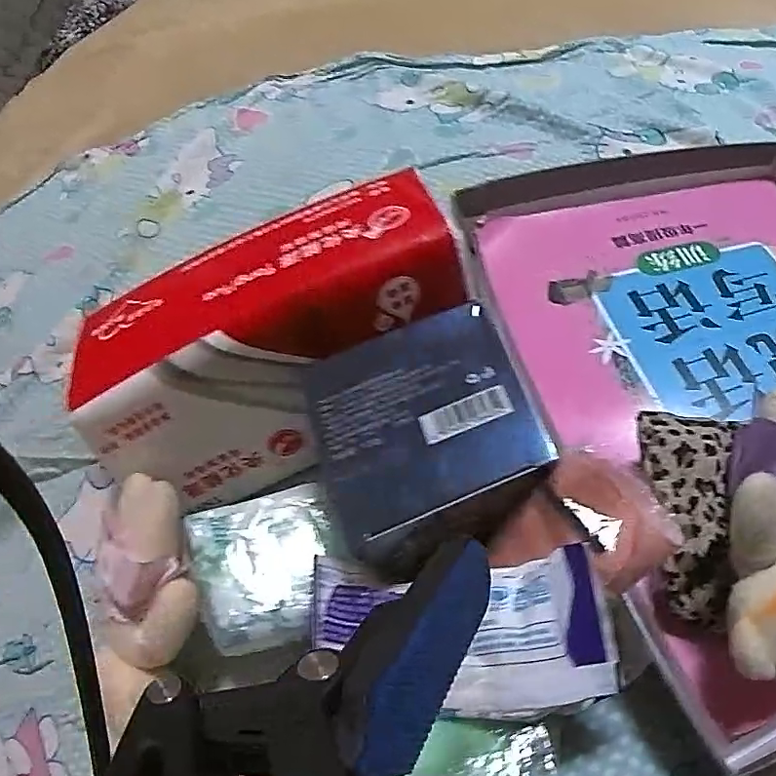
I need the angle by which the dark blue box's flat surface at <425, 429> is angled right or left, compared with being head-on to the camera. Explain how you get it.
Normal (right, down, forward): [-0.26, -0.54, -0.80]
Result: 14 deg left
